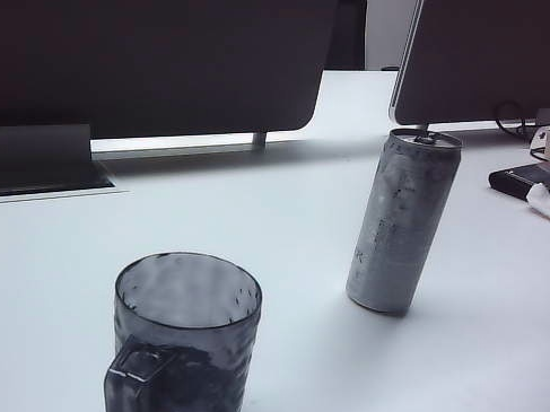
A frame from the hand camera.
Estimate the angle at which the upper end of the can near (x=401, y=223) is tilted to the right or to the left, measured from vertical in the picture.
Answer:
right by 16 degrees
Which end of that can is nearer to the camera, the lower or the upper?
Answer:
upper
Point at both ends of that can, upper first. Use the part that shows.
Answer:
(x=427, y=130) and (x=376, y=311)
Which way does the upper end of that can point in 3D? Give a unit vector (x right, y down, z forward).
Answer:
x=0.11, y=-0.92, z=-0.39
